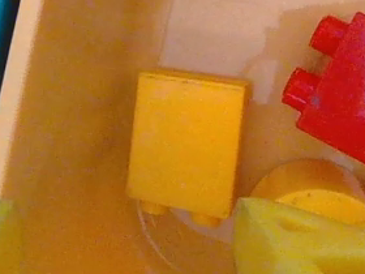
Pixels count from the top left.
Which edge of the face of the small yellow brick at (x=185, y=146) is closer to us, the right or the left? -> Right
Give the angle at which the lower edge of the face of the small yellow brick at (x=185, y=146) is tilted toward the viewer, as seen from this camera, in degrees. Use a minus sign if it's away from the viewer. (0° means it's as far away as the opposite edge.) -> -11
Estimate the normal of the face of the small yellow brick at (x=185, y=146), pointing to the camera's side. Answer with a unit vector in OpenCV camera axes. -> (-0.20, 0.16, -0.97)
